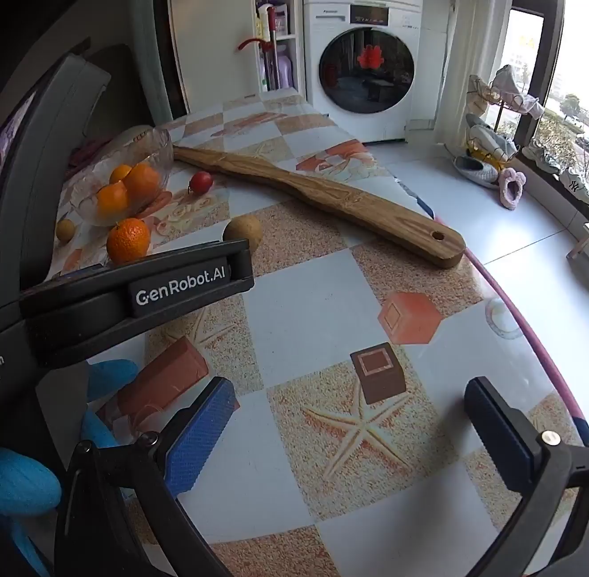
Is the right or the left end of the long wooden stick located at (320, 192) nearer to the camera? right
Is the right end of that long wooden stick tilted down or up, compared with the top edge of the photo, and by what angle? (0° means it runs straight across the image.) down by 20 deg
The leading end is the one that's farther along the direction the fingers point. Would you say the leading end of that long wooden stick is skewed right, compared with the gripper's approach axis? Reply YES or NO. NO
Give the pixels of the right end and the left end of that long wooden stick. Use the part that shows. (462, 255) and (172, 150)
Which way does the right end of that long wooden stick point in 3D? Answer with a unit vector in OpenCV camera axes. (0.75, 0.45, -0.48)
